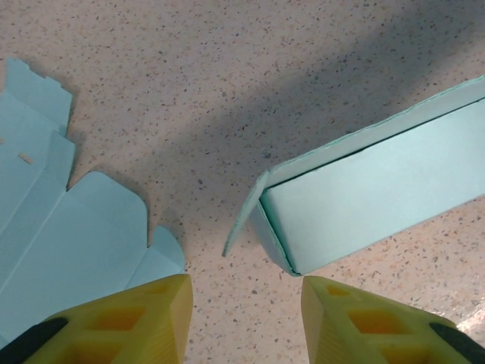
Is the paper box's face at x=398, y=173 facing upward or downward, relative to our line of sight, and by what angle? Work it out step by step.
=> Normal (right, down, forward): x=0.02, y=-0.11, z=-0.99
Result: Upward by 9 degrees.
